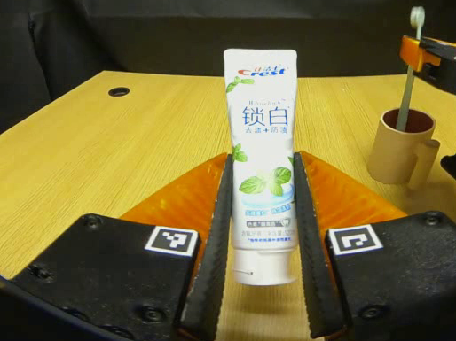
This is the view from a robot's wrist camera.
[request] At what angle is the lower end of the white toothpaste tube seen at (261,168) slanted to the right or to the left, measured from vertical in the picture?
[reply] To the right by 1°.
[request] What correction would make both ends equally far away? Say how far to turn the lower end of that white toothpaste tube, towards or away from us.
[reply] Turn it towards us by 5°.
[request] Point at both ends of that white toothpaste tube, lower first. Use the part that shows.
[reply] (264,284) and (259,48)
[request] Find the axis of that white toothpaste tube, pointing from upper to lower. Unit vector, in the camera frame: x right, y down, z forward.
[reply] (-0.01, 1.00, 0.08)
